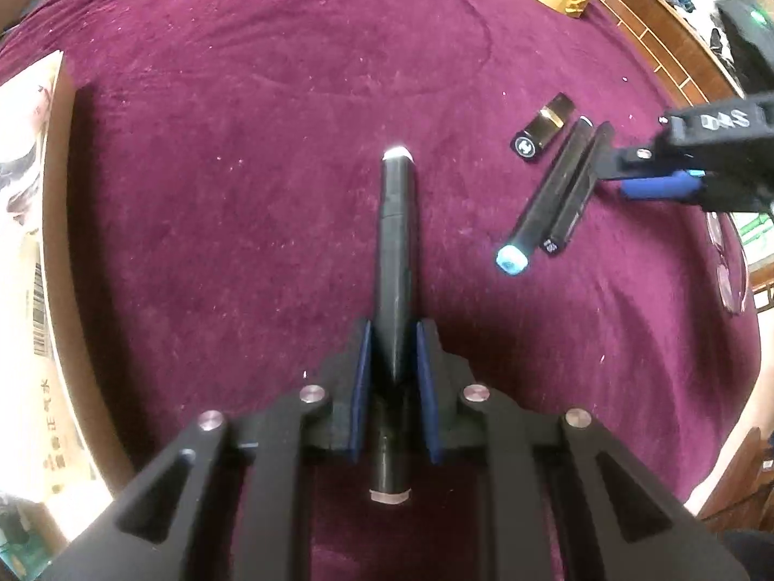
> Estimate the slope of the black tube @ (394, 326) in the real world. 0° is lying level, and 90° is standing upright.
4°.
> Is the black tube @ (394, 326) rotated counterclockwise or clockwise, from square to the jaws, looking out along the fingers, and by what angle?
Clockwise by 3°.
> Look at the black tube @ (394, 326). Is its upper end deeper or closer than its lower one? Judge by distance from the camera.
Deeper.
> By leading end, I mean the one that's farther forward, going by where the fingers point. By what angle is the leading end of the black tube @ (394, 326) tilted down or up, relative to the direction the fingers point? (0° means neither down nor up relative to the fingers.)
Up by 48°.
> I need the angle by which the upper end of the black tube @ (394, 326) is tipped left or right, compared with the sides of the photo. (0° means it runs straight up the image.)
Right by 2°.
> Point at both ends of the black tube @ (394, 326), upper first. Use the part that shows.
(400, 147) and (387, 502)
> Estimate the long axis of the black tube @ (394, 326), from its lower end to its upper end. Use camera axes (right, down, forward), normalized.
x=0.04, y=-0.95, z=0.31
